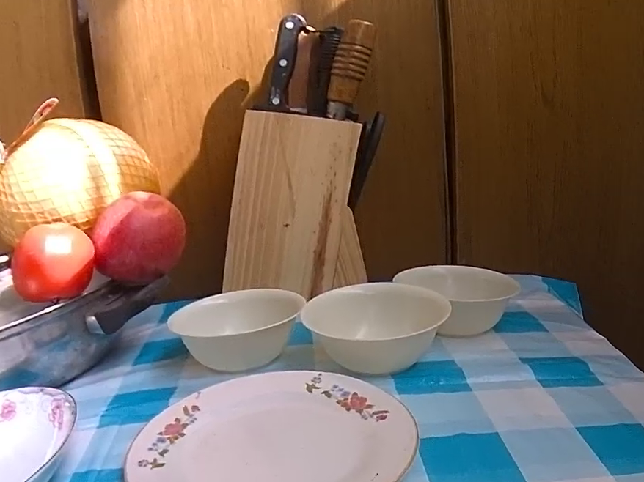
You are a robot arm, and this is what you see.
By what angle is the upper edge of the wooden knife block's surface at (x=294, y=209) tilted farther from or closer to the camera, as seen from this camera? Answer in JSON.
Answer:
{"direction": "closer", "degrees": 8}
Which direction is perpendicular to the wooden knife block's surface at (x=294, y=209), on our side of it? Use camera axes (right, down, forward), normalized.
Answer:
[0.03, 0.19, -0.98]
